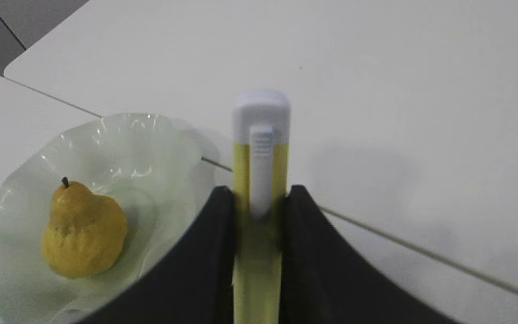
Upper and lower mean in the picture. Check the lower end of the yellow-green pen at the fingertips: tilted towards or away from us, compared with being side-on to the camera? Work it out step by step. Ends: lower [258, 323]; upper [258, 91]
Axis, upper to lower (right, down, forward): x=0.00, y=0.90, z=0.43
Result: Away
